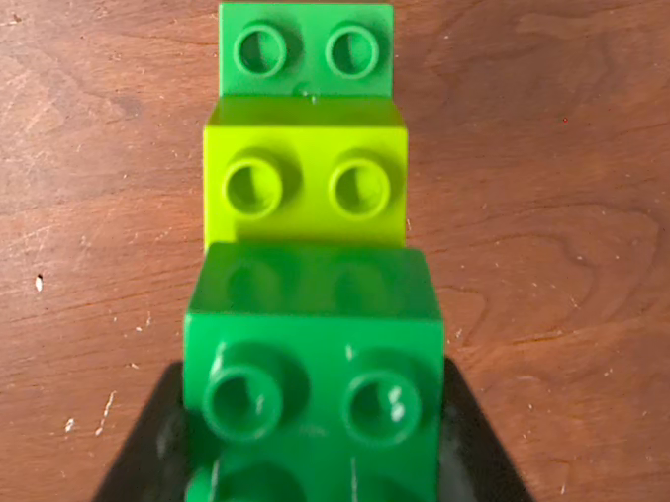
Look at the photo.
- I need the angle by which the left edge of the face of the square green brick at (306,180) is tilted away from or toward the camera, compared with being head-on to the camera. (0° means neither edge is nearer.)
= 3 deg away from the camera.
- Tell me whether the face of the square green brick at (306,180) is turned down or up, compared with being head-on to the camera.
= Down.
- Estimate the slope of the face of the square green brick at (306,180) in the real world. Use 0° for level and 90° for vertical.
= 4 deg.
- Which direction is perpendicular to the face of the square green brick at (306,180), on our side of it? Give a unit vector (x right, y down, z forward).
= [-0.02, 0.40, -0.91]
